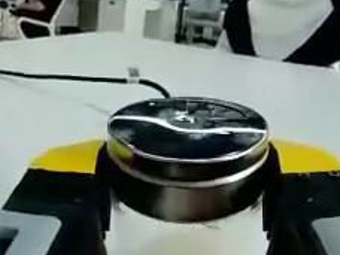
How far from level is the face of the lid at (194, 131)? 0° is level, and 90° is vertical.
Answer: 5°.
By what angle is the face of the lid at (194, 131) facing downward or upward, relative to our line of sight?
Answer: Upward by 61°.
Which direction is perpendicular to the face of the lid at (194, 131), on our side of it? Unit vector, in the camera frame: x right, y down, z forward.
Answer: x=0.03, y=-0.88, z=-0.48
